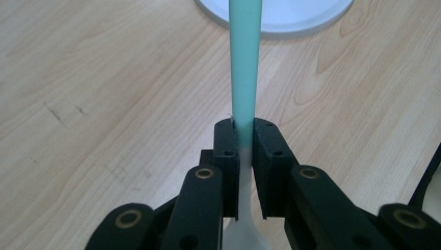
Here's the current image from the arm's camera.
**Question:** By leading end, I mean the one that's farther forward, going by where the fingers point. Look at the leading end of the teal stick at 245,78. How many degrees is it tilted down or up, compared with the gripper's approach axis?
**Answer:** Down by 69 deg

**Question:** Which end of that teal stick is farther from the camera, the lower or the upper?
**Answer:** Lower

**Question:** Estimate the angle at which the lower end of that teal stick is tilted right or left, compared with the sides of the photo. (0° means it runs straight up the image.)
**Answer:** Left by 2 deg

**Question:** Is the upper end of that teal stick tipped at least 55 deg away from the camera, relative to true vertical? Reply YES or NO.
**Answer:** NO

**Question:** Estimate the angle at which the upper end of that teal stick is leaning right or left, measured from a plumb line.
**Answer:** Left by 7 deg

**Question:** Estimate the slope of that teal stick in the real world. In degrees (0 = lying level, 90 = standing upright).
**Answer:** 56 deg

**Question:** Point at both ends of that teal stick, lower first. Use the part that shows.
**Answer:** 242,147 and 247,0

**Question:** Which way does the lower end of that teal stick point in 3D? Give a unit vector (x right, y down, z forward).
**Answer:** x=0.04, y=0.78, z=0.63

